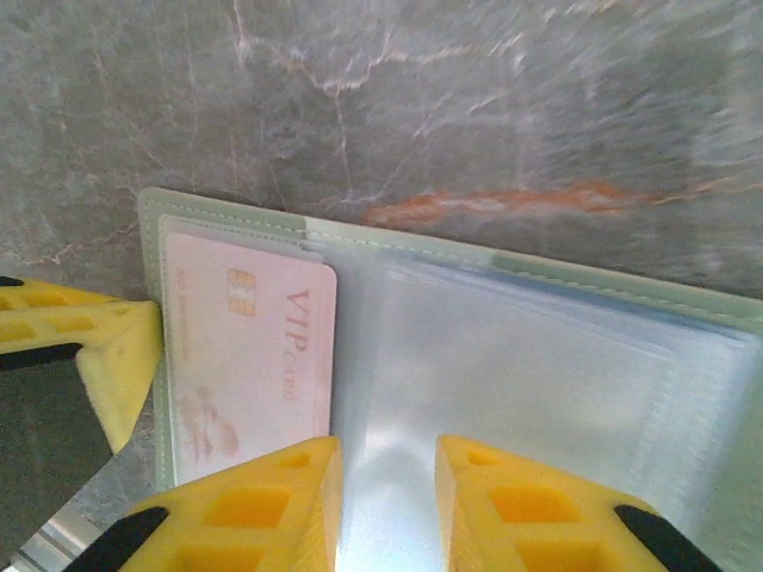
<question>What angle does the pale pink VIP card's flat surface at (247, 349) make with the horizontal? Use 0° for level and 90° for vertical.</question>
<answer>3 deg</answer>
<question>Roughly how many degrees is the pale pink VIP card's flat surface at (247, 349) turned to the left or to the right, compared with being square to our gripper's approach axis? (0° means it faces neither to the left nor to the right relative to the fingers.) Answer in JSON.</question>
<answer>{"direction": "left", "degrees": 26}</answer>
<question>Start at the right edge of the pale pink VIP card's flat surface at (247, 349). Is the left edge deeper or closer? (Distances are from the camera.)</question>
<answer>Deeper</answer>
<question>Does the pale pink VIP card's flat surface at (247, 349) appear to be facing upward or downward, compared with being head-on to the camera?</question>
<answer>Down</answer>
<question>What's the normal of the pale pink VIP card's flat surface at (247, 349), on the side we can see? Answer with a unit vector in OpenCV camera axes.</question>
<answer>(-0.44, 0.21, -0.87)</answer>
